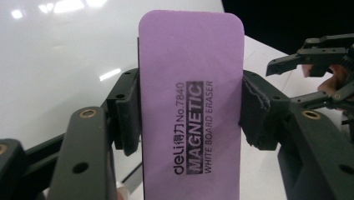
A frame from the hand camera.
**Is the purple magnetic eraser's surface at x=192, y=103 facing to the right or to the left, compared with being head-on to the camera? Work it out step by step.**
Normal (right, down, forward): (0.12, 0.09, -0.99)
Result: To the right

